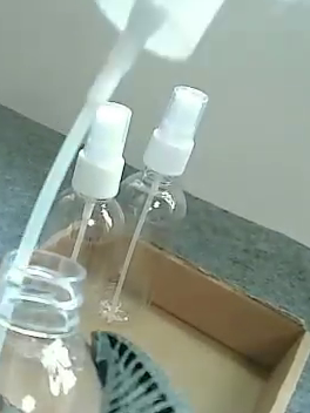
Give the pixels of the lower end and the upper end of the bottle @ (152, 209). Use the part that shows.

(119, 325) and (188, 87)

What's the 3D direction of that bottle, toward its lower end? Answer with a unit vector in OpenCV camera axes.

x=-0.24, y=0.87, z=0.42

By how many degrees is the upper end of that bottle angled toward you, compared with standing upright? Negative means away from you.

-4

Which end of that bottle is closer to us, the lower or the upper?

Upper

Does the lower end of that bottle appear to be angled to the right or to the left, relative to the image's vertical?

Left

